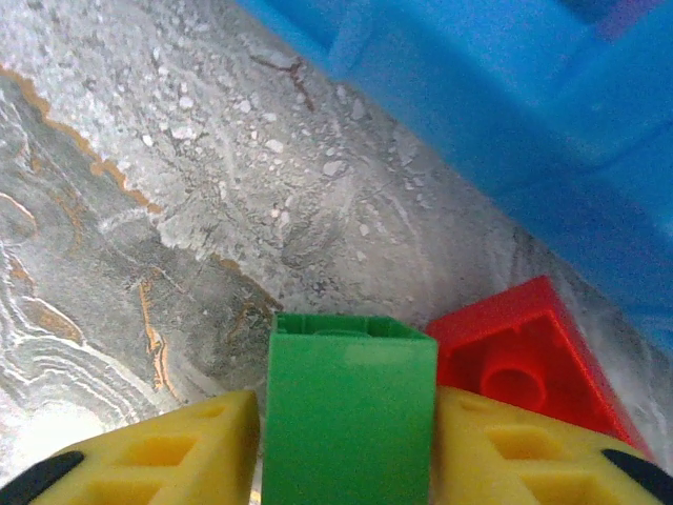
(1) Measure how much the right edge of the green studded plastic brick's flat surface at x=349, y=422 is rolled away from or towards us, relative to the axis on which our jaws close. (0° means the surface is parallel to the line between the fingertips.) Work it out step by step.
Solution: Normal (right, down, forward): (0.12, 0.03, -0.99)
Line between the fingertips: (1.00, -0.02, -0.01)
Result: 8° away from us.
